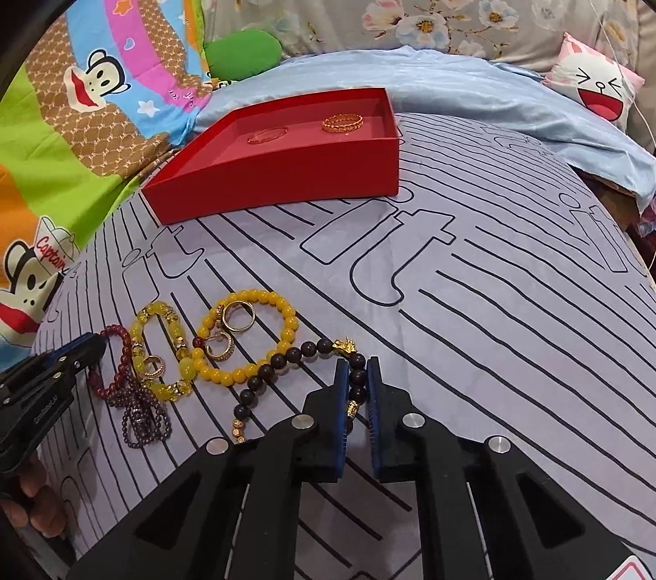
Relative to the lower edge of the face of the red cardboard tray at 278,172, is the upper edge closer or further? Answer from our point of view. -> closer
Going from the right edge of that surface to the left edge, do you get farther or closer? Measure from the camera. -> farther
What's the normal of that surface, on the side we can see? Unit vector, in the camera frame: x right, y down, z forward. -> x=-0.10, y=0.81, z=-0.58
